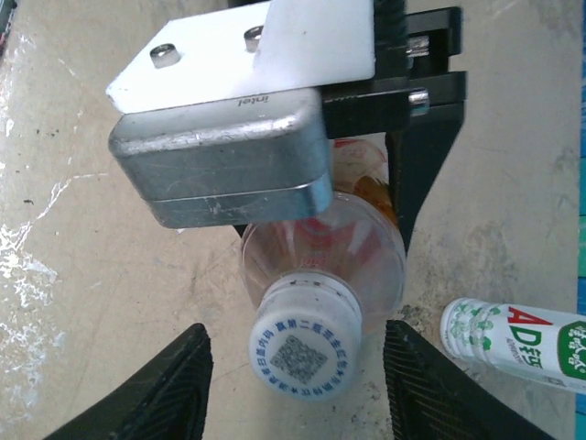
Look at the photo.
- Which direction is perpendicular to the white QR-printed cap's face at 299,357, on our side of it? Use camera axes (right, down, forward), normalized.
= x=-0.18, y=0.30, z=-0.94
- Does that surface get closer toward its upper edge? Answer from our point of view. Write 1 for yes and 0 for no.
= 1
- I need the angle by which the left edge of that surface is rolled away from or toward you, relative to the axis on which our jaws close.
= away from me by 9 degrees
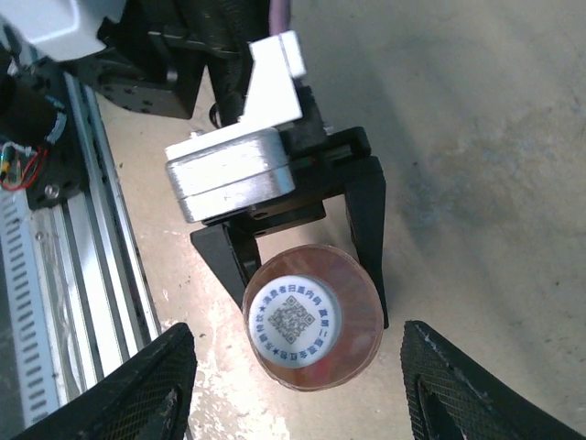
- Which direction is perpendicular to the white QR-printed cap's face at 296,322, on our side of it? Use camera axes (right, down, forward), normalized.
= x=-0.12, y=-0.08, z=-0.99
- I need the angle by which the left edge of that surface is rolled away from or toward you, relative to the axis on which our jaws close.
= away from me by 6 degrees
